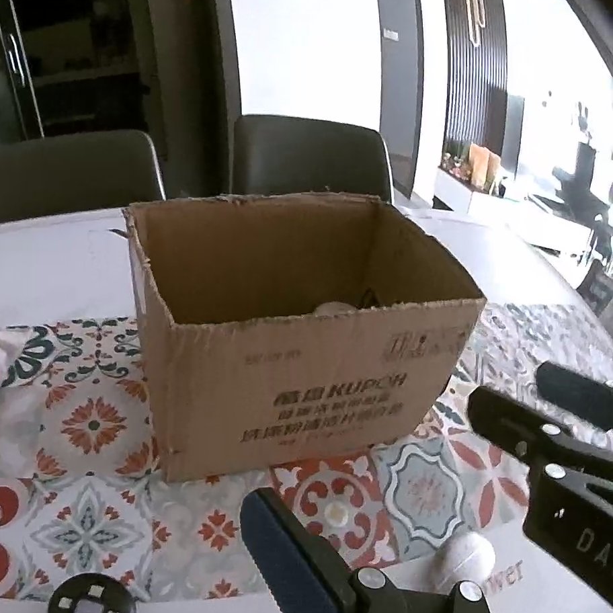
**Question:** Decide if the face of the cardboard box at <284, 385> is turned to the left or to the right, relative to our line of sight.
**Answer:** right

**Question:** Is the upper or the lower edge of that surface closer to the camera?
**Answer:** upper

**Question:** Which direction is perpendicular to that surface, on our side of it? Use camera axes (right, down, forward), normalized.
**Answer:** x=0.40, y=0.61, z=-0.69

